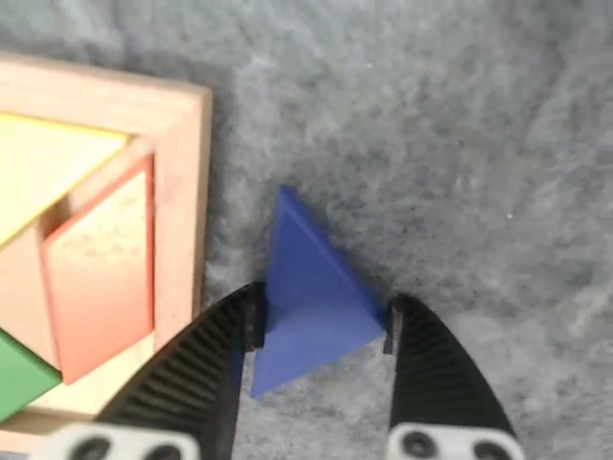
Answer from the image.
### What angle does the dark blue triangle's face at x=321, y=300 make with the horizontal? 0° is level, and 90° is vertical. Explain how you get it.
Normal (right, down, forward): [0.03, 0.38, -0.92]
Up: [-0.05, 0.48, -0.88]
Result: 8°.

